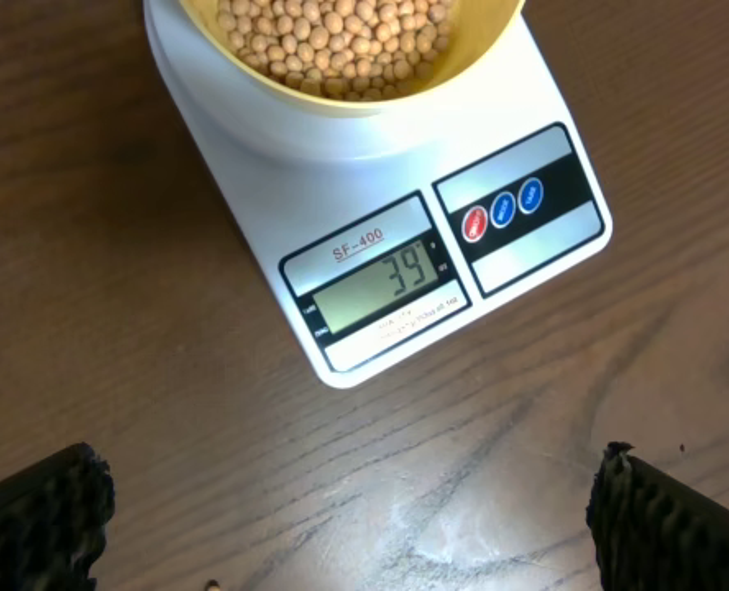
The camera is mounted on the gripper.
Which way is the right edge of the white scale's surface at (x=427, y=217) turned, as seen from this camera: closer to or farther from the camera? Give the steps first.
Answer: Normal (right, down, forward): x=0.20, y=0.07, z=-0.98
Result: farther from the camera
